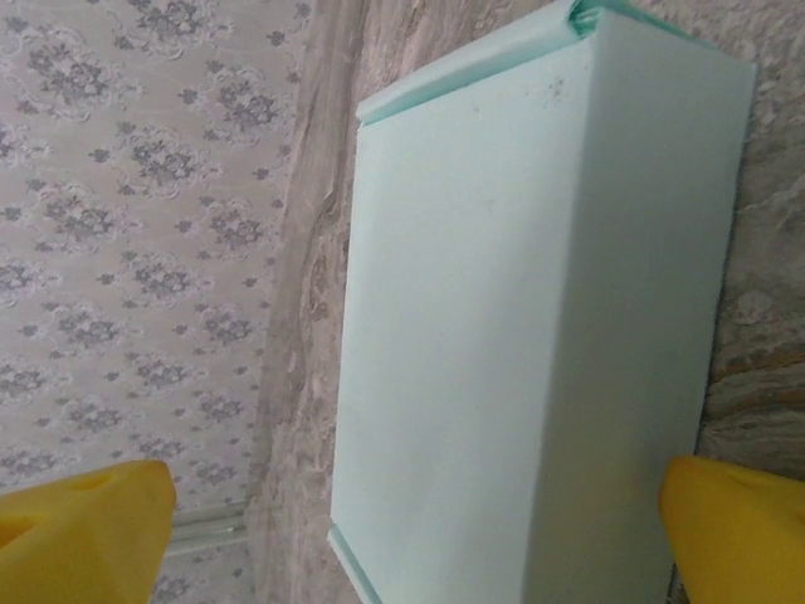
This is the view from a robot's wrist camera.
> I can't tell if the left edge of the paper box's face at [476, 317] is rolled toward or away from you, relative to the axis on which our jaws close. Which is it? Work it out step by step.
Normal (right, down, forward): [-0.89, -0.01, -0.45]
Line between the fingertips: [1.00, 0.00, -0.03]
Result: Away
